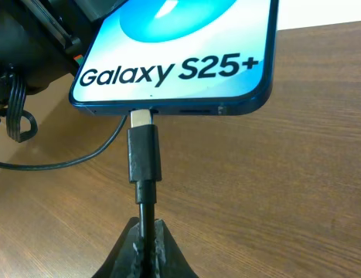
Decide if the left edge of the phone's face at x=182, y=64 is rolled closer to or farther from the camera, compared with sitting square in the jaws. Farther
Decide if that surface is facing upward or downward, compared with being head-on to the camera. Up
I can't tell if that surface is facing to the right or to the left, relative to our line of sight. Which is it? Left
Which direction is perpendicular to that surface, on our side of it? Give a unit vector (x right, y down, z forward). [-0.32, -0.41, -0.86]
